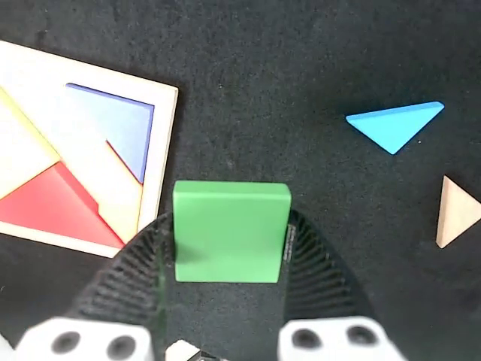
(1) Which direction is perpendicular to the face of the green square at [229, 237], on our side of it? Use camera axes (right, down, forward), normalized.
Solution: [0.02, 0.45, -0.89]
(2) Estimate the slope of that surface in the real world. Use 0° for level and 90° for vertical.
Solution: 4 degrees.
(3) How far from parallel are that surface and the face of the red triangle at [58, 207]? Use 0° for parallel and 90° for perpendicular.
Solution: 4 degrees.
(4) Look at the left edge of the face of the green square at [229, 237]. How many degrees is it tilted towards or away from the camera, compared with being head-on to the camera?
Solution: 0 degrees.
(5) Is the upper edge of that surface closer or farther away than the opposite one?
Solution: Closer.
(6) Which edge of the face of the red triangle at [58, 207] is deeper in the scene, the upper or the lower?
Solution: Lower.
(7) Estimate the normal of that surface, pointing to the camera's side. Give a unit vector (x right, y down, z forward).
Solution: [-0.04, 0.46, -0.89]
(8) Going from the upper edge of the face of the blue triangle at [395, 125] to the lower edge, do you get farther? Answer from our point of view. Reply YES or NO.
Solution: YES
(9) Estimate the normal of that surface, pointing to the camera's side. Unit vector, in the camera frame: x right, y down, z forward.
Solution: [-0.03, 0.44, -0.90]
